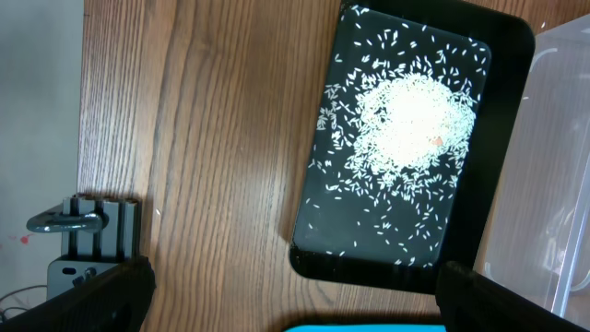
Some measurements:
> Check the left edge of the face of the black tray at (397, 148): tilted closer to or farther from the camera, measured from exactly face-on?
closer
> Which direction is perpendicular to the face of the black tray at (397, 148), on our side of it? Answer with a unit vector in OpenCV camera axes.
[0.12, 0.13, -0.98]
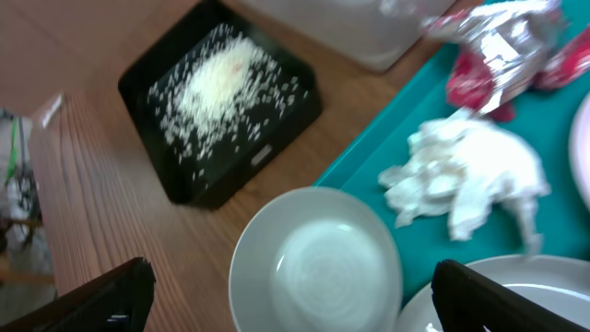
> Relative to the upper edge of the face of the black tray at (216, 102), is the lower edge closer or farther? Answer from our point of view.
closer
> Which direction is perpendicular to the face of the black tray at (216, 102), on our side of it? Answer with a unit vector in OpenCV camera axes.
[-0.38, -0.39, -0.84]
